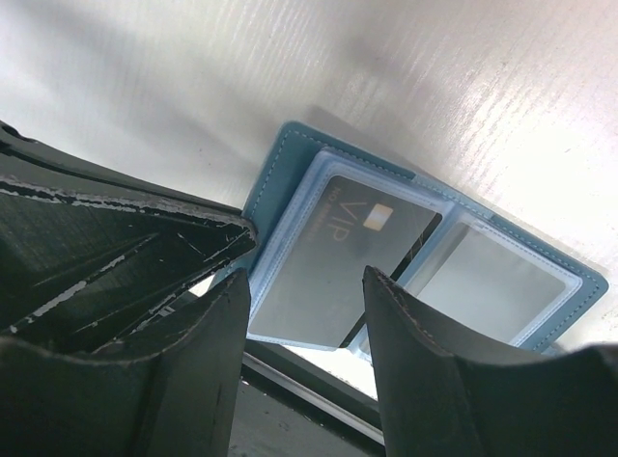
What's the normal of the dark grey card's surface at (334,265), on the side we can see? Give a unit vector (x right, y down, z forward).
[0.16, 0.51, -0.85]
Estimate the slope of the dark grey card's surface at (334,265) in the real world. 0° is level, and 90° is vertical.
25°
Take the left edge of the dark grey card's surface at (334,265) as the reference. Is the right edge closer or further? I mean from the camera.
Further
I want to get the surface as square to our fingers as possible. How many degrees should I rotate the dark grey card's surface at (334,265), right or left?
Turn it left by 10°
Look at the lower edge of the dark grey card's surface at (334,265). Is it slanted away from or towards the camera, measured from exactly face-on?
Away
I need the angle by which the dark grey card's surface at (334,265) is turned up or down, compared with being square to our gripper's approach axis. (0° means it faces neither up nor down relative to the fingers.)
Up by 19°
